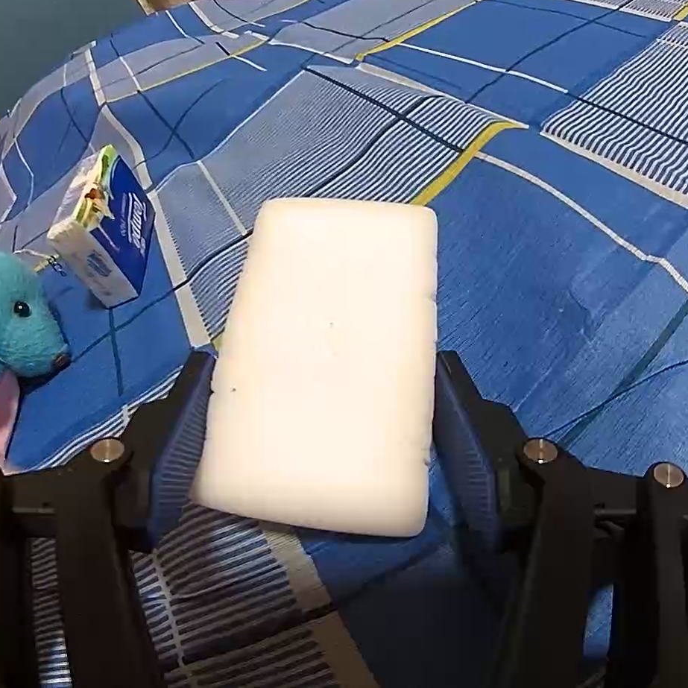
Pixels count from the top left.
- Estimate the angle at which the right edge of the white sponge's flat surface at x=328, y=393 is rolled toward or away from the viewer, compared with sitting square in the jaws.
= toward by 5 degrees
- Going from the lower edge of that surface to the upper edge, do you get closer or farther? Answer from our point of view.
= farther
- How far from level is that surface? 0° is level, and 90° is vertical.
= 19 degrees
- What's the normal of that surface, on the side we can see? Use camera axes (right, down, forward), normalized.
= [-0.05, -0.38, -0.93]
